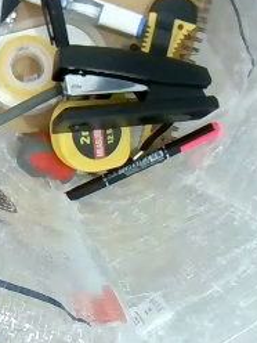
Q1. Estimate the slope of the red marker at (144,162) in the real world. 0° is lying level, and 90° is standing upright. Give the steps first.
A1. Ends: right (220,127); left (68,197)
Axis, left to right (right, down, forward): x=0.91, y=-0.41, z=-0.04
Up: x=0.38, y=0.20, z=-0.90
Result: 17 degrees.

